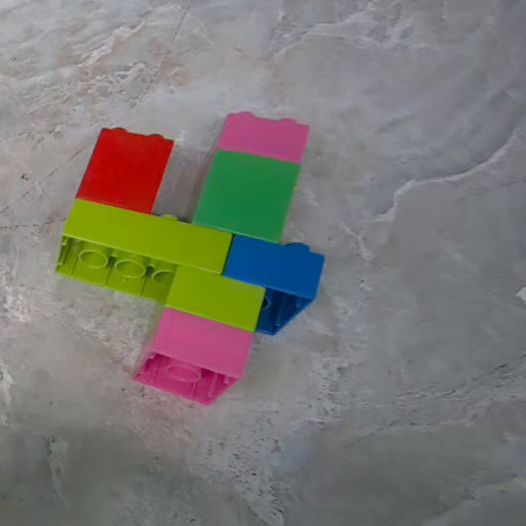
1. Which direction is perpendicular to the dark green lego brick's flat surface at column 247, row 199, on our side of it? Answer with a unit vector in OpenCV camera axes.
x=0.35, y=-0.51, z=-0.79
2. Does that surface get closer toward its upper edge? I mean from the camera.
no
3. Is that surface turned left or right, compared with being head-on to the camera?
right
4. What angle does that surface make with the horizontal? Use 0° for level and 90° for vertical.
3°
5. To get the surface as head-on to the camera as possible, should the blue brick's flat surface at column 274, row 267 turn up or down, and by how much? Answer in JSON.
{"turn": "down", "degrees": 33}
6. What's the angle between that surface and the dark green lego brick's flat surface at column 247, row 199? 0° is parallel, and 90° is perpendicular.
1°
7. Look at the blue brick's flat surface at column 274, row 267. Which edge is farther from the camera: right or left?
the right edge
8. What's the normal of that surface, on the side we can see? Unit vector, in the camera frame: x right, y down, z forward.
x=0.36, y=-0.51, z=-0.78
